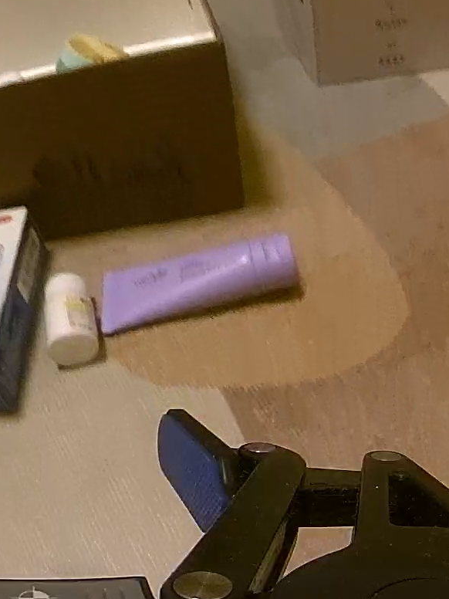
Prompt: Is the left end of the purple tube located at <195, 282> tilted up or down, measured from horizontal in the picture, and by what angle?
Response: Down by 15°

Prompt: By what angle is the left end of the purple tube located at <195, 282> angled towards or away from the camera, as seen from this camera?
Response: Away by 10°

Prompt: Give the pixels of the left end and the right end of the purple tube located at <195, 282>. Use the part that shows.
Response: <96, 309> and <294, 255>

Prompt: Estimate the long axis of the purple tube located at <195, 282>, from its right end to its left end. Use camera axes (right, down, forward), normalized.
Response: x=-0.96, y=0.24, z=0.13

